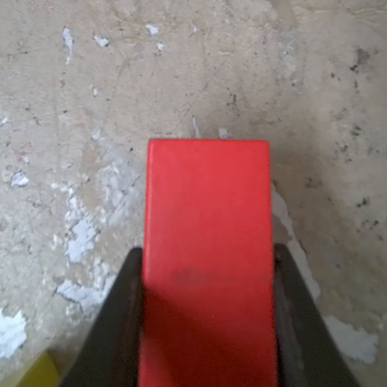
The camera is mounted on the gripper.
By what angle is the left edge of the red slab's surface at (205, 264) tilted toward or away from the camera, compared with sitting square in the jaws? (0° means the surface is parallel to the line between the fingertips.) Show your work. Normal (right, down, forward): [-0.06, 0.09, -0.99]
Line between the fingertips: [1.00, 0.00, -0.01]
Result: Away from the camera by 3°.
